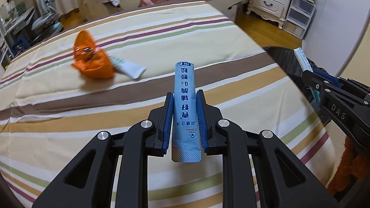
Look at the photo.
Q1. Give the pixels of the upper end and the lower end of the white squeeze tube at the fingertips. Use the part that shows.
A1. <185, 61> and <184, 162>

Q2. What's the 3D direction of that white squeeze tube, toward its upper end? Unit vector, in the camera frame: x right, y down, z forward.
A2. [0.01, -0.95, 0.30]

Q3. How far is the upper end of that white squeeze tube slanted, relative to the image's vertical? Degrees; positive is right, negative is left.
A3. 0

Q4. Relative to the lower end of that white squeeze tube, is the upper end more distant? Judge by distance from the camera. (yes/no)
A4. Yes

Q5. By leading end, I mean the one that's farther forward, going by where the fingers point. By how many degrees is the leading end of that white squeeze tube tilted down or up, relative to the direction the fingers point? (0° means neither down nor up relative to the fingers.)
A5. Up by 40 deg

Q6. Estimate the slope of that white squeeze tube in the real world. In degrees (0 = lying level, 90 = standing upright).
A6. 11 deg

